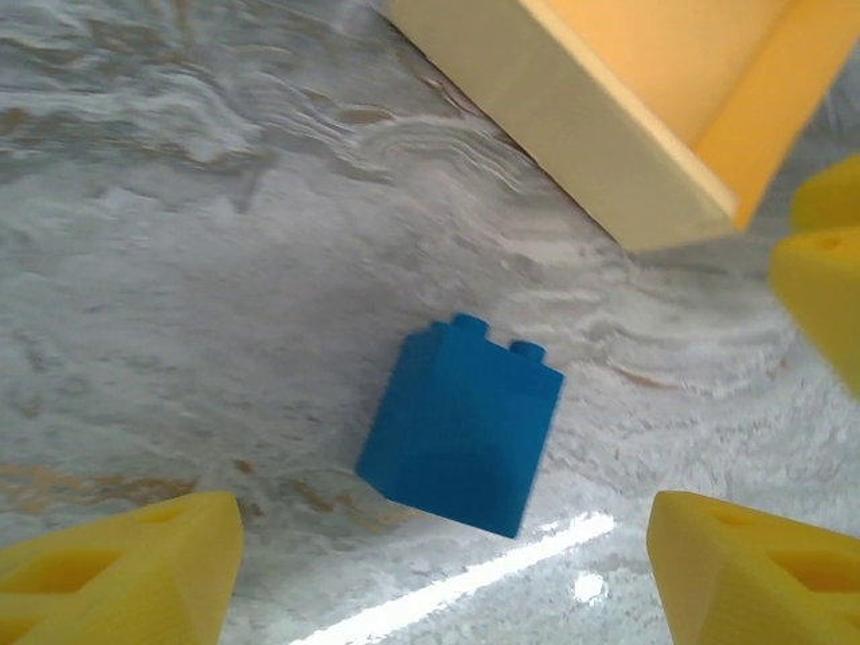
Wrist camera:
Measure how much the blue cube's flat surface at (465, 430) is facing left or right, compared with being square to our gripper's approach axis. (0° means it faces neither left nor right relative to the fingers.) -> Right by 24°
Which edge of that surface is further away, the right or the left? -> Right
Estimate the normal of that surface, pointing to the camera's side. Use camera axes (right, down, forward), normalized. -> (0.32, -0.10, -0.94)
